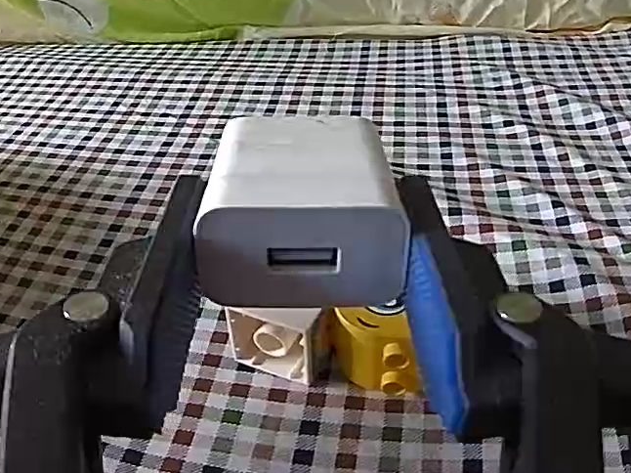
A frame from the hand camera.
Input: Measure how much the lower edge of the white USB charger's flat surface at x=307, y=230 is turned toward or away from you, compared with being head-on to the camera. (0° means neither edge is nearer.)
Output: away by 21°
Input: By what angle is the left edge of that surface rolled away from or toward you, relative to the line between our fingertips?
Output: away by 2°
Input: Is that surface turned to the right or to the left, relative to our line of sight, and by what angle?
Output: left by 1°
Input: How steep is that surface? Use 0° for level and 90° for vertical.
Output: 72°
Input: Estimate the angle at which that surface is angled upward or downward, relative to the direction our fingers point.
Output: up by 12°
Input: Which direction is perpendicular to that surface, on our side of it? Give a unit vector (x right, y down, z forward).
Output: [0.00, 0.37, -0.93]
